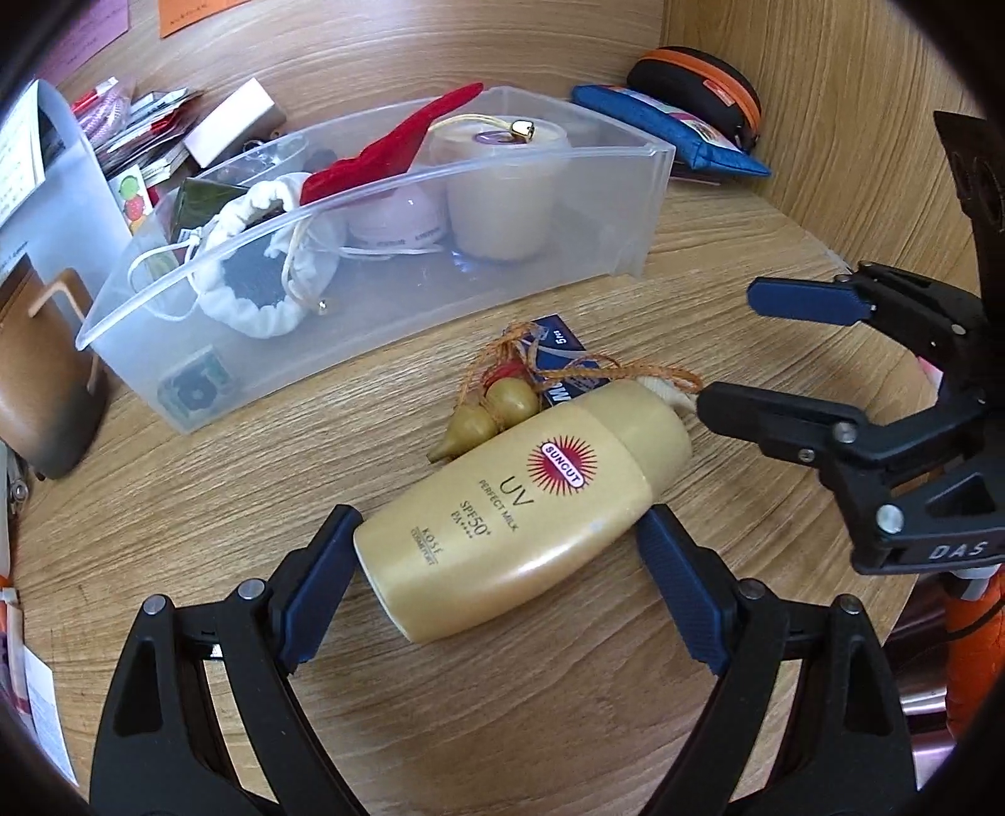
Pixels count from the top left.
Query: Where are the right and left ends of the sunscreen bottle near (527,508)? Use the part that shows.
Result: (670,403) and (378,600)
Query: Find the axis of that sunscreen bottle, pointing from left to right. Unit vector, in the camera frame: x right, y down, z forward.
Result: (0.82, -0.47, 0.33)
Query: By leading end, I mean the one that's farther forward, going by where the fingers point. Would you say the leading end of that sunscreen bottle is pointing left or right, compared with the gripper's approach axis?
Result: Right.
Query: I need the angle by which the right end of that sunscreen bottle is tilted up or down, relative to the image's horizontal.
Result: Up by 34°.
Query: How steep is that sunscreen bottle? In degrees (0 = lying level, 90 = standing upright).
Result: 0°.
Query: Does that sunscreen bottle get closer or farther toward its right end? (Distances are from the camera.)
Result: Farther.
